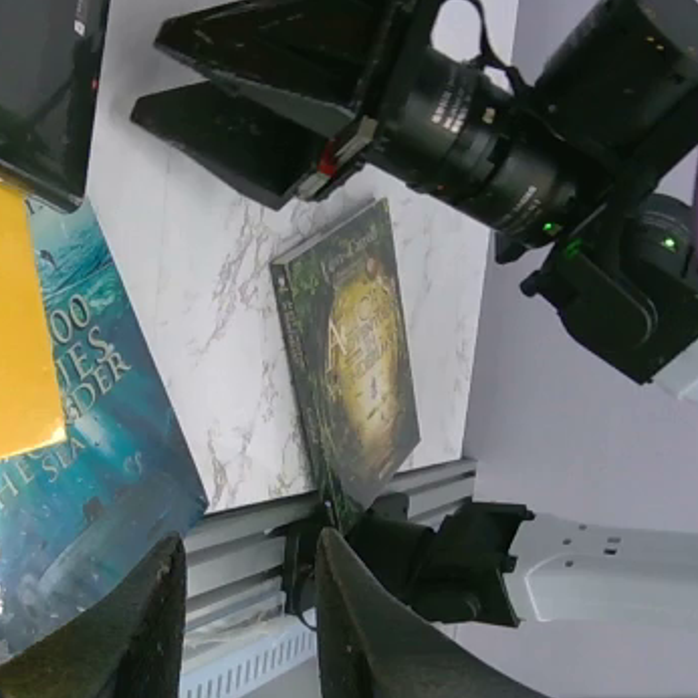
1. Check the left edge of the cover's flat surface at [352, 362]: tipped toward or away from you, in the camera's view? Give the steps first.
Normal (right, down, forward): [0.87, 0.05, -0.50]
Result: toward
